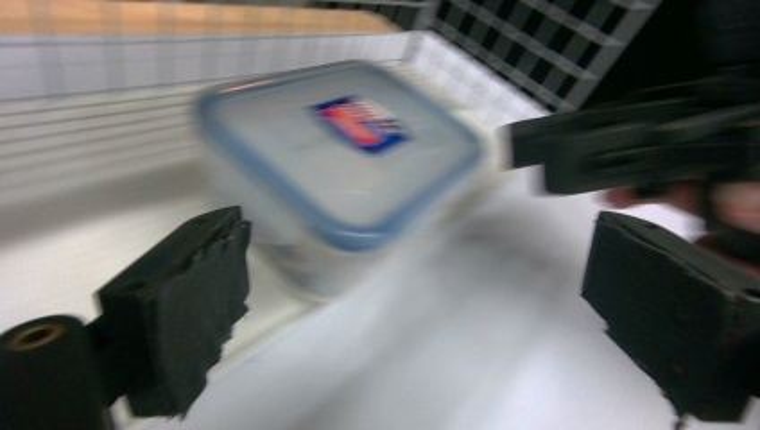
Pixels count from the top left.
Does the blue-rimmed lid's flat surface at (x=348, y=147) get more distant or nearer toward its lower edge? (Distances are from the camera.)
Nearer
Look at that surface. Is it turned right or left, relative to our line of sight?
Right
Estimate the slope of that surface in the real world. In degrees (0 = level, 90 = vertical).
2°
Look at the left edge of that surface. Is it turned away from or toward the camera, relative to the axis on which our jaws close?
Toward the camera
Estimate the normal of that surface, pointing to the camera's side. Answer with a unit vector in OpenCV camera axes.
x=0.33, y=-0.66, z=-0.68
